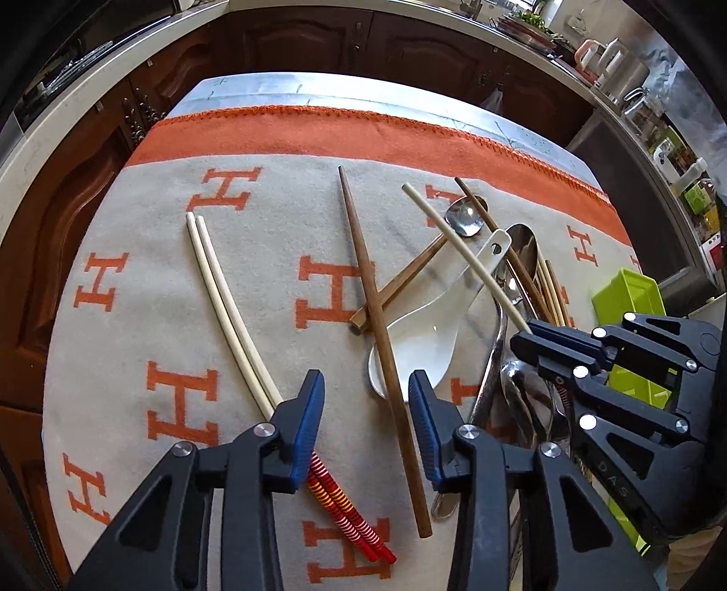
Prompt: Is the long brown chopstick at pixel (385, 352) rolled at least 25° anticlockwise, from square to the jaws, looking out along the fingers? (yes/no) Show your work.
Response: Ends: upper (339, 166); lower (426, 537)
Axis, lower to upper (right, down, forward): (-0.20, -0.89, 0.41)
Fingers: (-0.02, -0.22, 0.98)
Result: No

